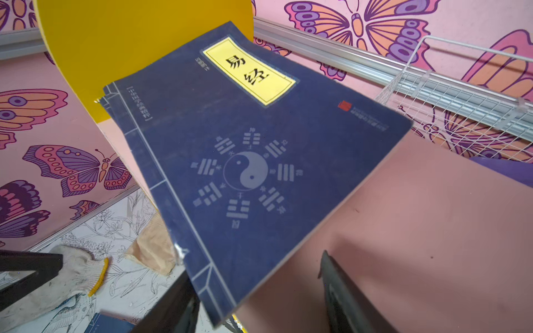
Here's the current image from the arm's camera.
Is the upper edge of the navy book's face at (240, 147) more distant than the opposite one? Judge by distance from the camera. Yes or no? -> Yes.
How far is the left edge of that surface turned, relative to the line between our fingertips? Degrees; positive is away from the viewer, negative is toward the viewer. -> 4
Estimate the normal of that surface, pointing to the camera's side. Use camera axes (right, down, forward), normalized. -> [-0.04, -0.54, -0.84]
